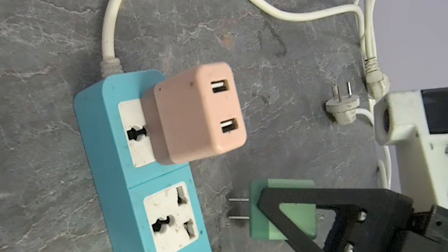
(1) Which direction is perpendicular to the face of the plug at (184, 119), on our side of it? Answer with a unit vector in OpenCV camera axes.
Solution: [-0.58, 0.17, -0.80]
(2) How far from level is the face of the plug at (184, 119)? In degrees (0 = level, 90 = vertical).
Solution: 89 degrees
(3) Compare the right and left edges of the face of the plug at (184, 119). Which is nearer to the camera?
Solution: the right edge
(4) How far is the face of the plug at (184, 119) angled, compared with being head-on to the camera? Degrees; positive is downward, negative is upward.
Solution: 13
